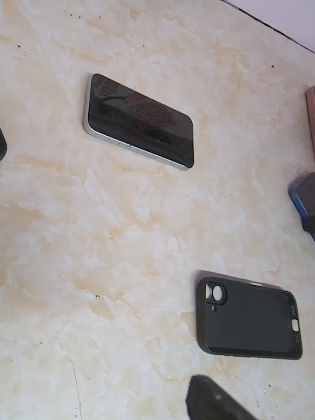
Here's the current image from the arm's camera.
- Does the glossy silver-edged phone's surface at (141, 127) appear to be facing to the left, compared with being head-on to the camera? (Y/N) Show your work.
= Normal (right, down, forward): [0.65, -0.29, -0.71]
Result: N
